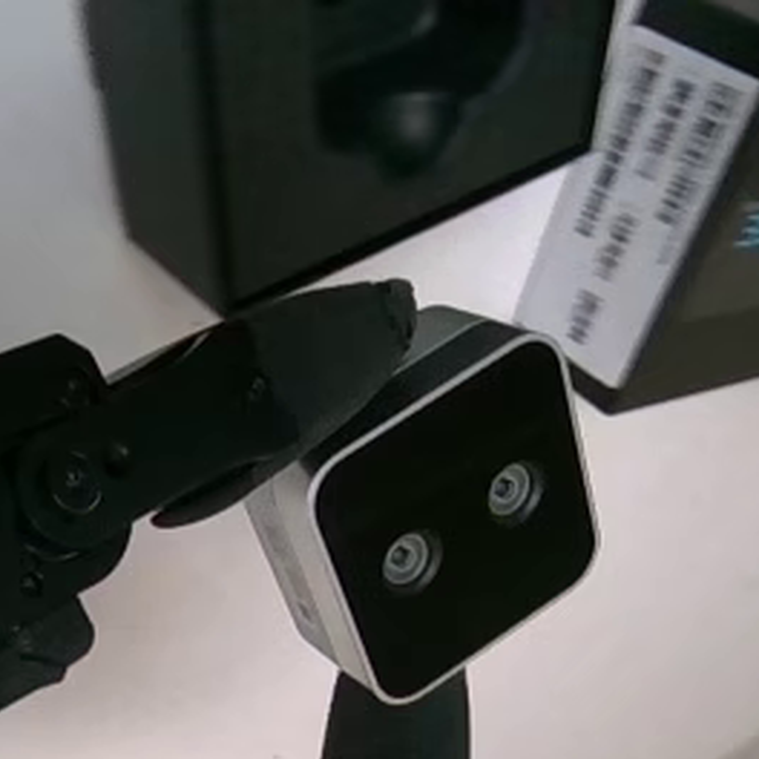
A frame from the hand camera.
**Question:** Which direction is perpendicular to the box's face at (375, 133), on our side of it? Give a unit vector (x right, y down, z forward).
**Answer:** (0.60, 0.51, -0.62)

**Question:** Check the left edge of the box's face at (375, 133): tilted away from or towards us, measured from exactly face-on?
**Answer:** towards us

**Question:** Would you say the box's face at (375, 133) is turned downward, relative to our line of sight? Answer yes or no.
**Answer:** yes

